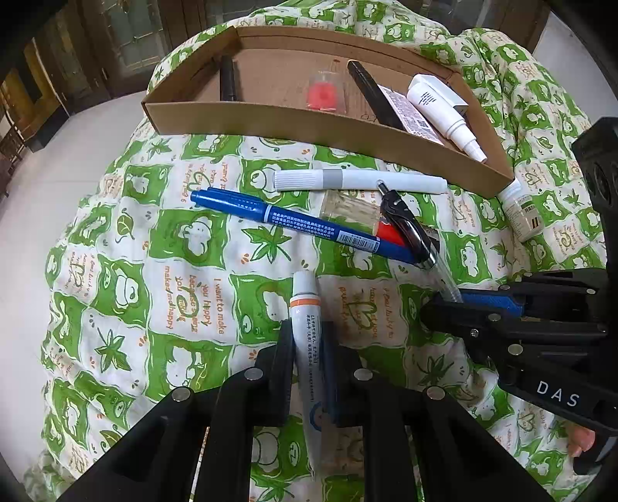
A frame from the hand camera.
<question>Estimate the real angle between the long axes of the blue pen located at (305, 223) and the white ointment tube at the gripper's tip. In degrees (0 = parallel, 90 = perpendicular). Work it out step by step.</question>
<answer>Ends: left (191, 193); right (418, 260)
Axis, right to left (right, down, forward): (-0.96, -0.28, -0.05)
Other ends: upper (301, 270); lower (317, 474)
Other axis, lower to upper: (-0.08, -0.94, 0.32)
Result: 71 degrees.</answer>
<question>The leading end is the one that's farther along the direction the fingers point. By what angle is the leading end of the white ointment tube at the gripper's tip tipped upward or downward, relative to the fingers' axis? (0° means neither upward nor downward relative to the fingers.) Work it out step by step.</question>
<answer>Ends: upper (301, 270); lower (317, 474)
Axis, lower to upper (right, down, forward): (-0.08, -0.94, 0.32)
Fingers: (-0.02, -0.20, 0.98)
Result: Up by 59 degrees.</answer>
